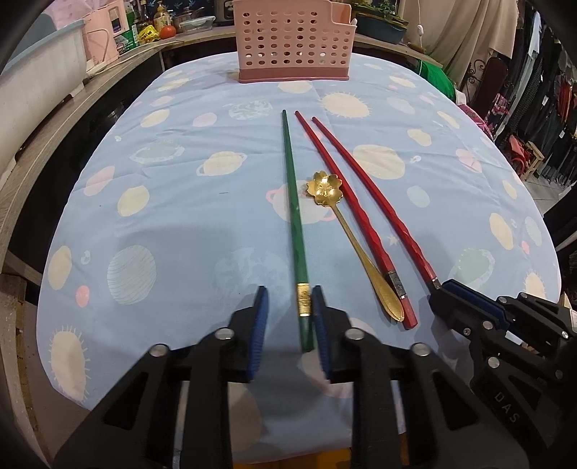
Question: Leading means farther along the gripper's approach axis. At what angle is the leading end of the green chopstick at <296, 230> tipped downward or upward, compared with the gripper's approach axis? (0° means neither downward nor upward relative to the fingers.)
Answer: Upward by 45 deg.

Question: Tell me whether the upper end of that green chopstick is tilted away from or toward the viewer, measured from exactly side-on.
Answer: Away from the viewer.

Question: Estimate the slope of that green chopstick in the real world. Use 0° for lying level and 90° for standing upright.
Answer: 0 deg.

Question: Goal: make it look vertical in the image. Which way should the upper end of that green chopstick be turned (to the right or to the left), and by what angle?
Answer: Turn it to the right by 6 deg.

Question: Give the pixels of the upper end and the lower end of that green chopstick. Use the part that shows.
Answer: <283, 110> and <308, 351>

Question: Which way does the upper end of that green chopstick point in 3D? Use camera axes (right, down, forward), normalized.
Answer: x=-0.07, y=-0.87, z=0.49

